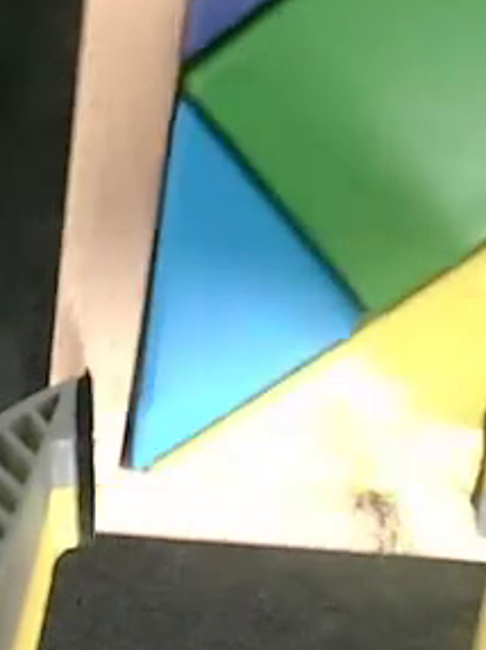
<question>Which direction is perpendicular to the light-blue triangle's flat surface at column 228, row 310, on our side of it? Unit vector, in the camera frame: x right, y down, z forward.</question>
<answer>[0.09, 0.53, -0.85]</answer>
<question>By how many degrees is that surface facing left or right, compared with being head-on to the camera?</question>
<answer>Right by 6 degrees</answer>
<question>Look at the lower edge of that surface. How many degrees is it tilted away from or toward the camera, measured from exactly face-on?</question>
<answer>Away from the camera by 31 degrees</answer>
